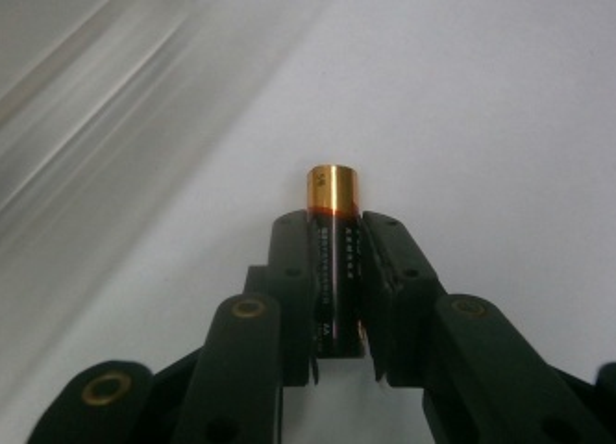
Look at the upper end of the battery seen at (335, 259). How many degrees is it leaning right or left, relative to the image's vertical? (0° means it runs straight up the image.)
2° left
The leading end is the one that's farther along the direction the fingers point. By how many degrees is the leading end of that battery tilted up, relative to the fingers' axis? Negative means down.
61
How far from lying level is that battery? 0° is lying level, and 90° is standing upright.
3°
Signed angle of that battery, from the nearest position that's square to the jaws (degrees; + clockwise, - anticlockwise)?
-1
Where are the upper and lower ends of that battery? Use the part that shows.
(332, 165) and (338, 357)
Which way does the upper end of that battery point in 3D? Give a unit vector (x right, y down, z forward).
[-0.01, -0.98, 0.20]
